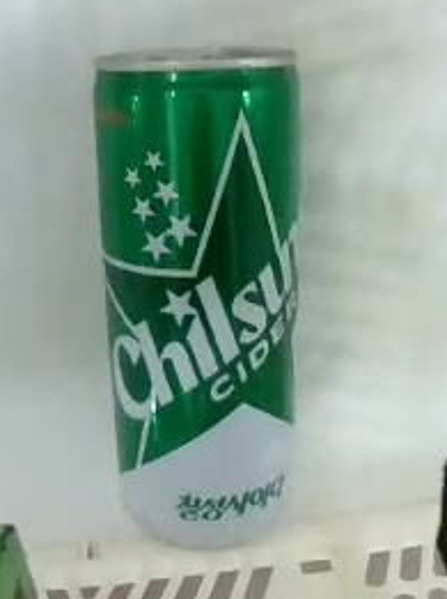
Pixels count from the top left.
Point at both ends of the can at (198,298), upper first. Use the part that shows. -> (191,49) and (204,547)
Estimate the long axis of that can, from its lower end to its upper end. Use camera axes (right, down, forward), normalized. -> x=-0.01, y=-0.92, z=-0.40
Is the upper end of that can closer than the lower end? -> yes
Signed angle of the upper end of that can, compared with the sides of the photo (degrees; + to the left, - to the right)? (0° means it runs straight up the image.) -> 2
